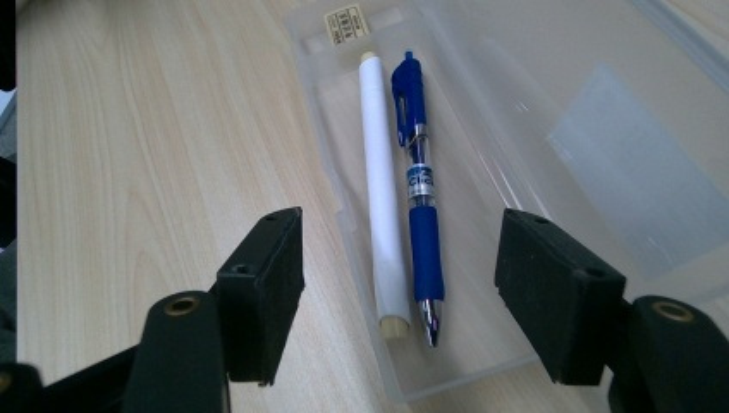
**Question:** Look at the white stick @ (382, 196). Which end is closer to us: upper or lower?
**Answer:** the lower end

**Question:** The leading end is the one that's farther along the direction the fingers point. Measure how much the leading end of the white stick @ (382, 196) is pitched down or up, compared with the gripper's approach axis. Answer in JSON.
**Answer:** {"direction": "up", "degrees": 45}

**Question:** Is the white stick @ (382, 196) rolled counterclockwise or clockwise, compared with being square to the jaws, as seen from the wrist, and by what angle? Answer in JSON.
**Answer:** {"direction": "counterclockwise", "degrees": 5}

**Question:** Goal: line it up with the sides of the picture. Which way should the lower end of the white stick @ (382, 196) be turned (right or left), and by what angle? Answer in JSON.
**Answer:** {"turn": "left", "degrees": 6}

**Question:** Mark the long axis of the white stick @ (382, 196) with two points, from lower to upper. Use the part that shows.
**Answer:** (396, 337) and (368, 52)

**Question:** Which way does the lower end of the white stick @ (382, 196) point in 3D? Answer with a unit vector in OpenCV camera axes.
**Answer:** [0.06, 0.89, -0.45]

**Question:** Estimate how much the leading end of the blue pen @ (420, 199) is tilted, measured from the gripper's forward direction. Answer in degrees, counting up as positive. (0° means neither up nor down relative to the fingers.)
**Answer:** 46

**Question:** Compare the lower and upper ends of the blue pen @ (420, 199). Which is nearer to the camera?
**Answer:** the lower end

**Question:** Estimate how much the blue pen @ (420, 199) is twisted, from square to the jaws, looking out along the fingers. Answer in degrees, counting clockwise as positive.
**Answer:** -2

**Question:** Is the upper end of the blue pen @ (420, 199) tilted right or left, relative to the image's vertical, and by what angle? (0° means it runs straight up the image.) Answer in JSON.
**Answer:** {"direction": "left", "degrees": 5}

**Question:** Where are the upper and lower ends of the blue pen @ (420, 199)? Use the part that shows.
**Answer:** (406, 52) and (434, 346)

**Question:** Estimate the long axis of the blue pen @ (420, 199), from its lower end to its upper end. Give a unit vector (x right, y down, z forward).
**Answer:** [-0.02, -0.90, 0.44]

